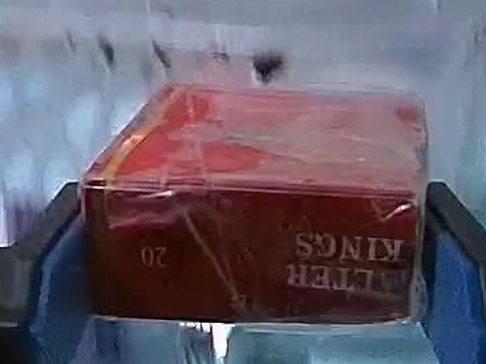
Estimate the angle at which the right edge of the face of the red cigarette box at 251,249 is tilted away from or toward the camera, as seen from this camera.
toward by 4 deg
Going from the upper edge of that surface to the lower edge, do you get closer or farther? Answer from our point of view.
farther
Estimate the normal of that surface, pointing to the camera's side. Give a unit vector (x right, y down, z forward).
x=-0.07, y=0.22, z=-0.97
